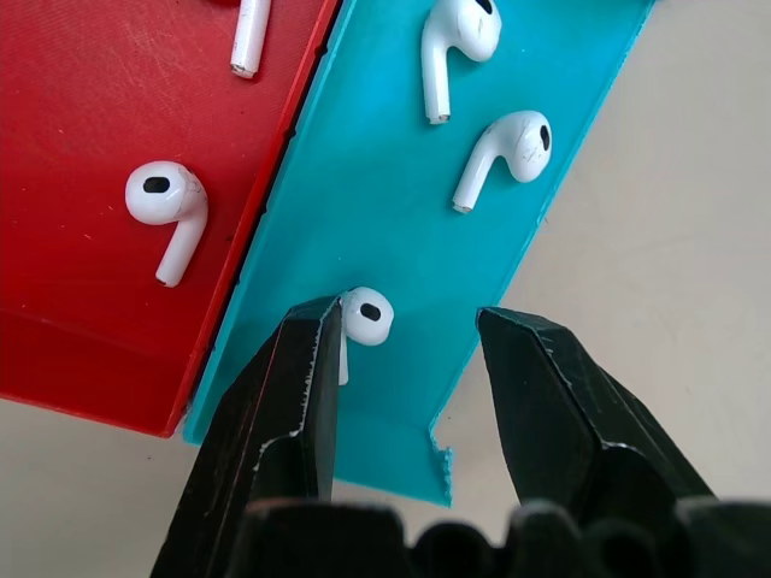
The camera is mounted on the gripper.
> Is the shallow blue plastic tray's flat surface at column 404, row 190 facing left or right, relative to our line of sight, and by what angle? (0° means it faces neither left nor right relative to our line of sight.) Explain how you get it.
Normal (right, down, forward): (0.16, 0.28, -0.95)
Result: 11° right
